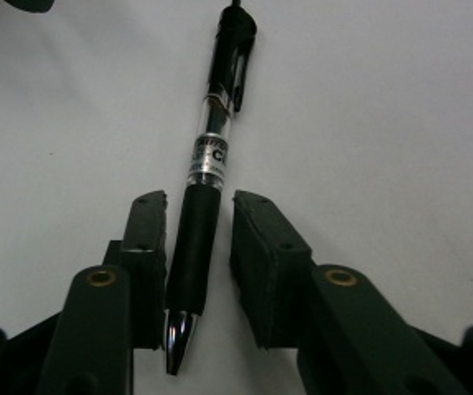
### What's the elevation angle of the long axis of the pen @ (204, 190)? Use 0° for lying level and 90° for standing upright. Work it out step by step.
Ends: upper (239, 1); lower (170, 374)
Axis, lower to upper (right, down, forward): [0.12, -0.88, 0.45]
Up: [0.07, -0.45, -0.89]
Result: 0°

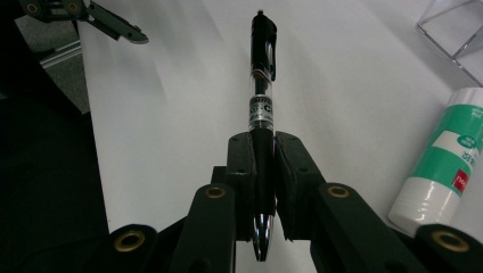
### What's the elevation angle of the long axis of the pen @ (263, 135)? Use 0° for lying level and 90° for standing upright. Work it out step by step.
Ends: upper (262, 10); lower (264, 261)
Axis, lower to upper (right, down, forward): [0.04, -0.87, 0.49]
Up: [-0.13, -0.40, -0.91]
Result: 6°

